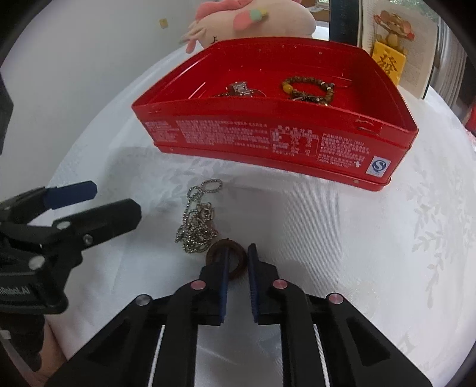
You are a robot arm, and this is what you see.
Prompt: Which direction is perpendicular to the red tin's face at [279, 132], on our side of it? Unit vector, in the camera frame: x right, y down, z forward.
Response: [-0.34, 0.83, -0.45]

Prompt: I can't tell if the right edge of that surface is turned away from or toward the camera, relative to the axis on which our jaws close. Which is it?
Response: Toward

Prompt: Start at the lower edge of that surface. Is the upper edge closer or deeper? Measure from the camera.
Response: Closer

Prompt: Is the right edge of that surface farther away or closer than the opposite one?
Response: Closer

